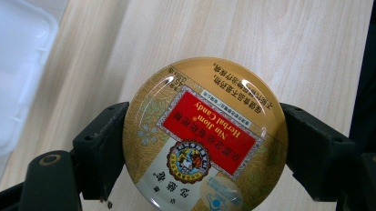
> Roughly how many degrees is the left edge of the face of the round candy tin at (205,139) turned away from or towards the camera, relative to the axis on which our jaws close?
Away from the camera by 1°.
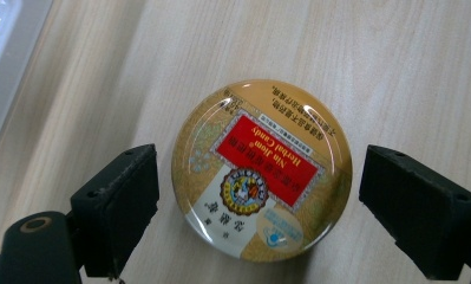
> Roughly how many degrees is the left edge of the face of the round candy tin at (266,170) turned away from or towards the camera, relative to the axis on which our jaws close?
Towards the camera by 1°.
